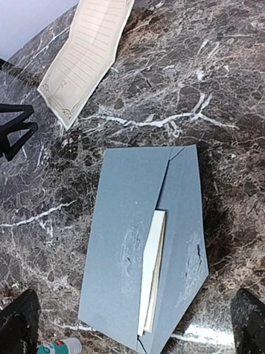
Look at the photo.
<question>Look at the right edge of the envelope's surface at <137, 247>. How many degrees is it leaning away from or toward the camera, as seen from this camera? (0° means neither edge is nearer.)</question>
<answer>36° toward the camera</answer>
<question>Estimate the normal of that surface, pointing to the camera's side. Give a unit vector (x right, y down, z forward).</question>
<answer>[-0.61, -0.21, -0.77]</answer>
